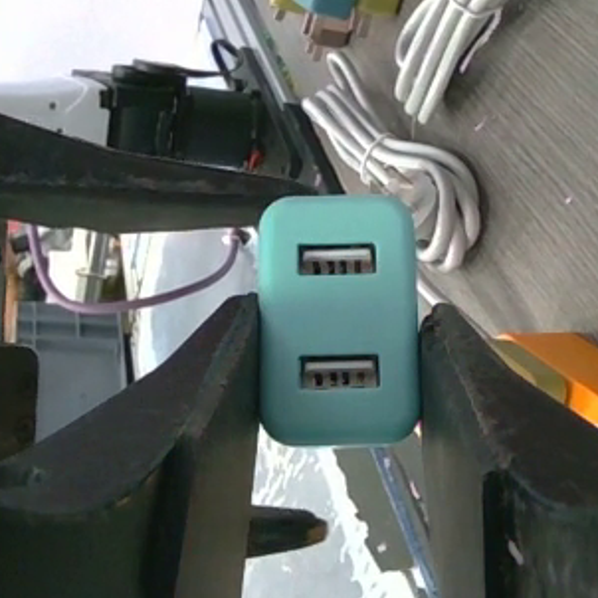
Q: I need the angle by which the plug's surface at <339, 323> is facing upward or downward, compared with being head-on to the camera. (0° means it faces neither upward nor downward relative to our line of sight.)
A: 1° upward
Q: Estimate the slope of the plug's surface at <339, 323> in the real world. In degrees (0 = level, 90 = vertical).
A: 65°
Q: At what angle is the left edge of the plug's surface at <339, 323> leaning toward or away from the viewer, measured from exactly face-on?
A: 3° away from the viewer
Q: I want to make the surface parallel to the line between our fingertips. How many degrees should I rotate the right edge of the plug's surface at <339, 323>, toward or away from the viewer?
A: turn it 2° away from the viewer
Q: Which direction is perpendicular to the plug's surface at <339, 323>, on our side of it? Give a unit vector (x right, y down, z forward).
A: (-0.09, -0.05, -0.99)
